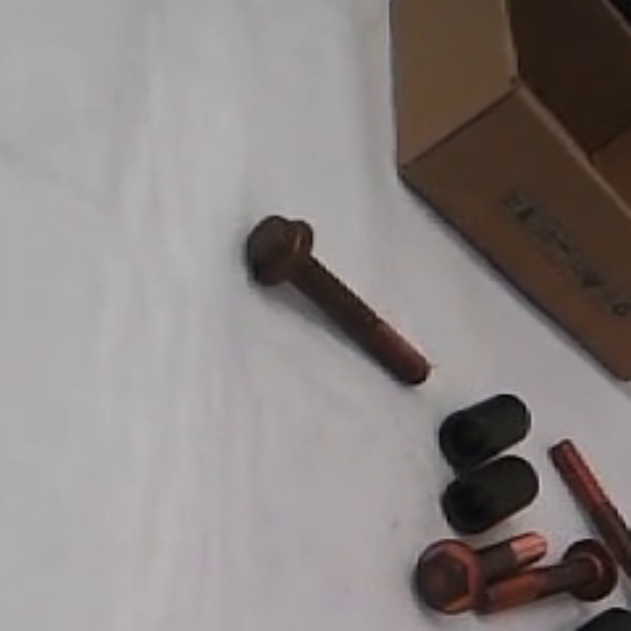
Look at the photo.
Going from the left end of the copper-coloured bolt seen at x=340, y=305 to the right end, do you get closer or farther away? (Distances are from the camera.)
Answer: farther away
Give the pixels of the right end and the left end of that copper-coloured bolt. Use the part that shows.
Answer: x=424, y=380 and x=254, y=227
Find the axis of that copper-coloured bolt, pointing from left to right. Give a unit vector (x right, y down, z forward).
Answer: (0.59, 0.50, 0.63)
